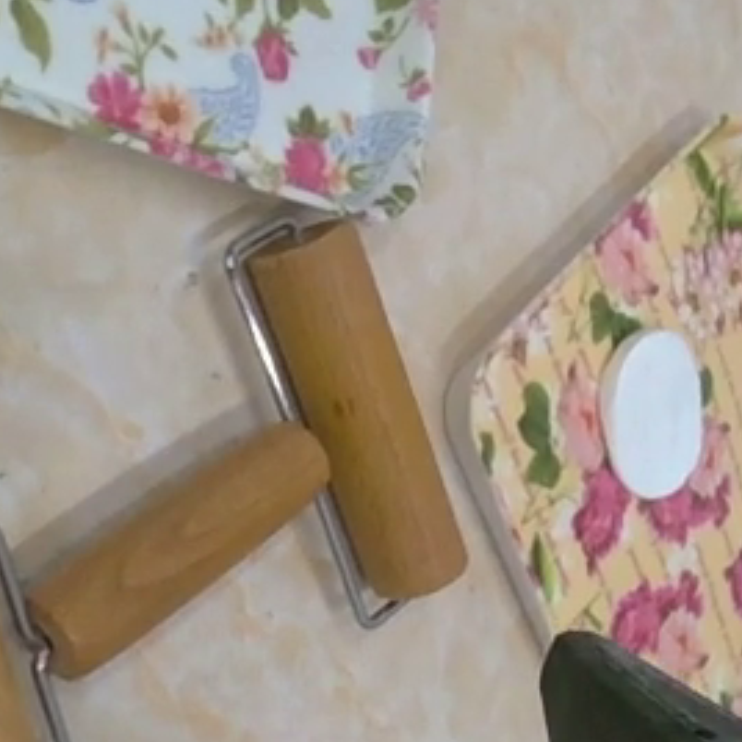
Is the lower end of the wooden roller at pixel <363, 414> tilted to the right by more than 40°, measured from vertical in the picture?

No

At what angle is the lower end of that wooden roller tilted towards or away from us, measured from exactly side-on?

15° away

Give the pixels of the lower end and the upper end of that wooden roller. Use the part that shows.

<426, 594> and <299, 233>

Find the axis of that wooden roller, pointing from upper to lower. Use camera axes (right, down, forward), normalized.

(0.32, 0.92, 0.22)

